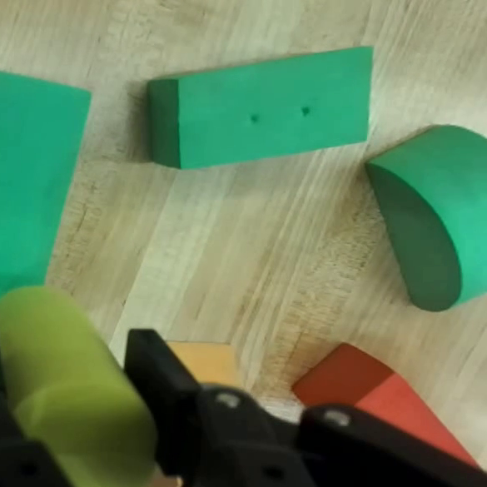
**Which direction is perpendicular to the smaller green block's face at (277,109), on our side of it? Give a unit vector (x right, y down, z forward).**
x=0.39, y=0.21, z=-0.90

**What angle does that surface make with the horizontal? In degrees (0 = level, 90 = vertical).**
1 deg

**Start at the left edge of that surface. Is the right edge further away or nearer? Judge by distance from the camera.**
Further away

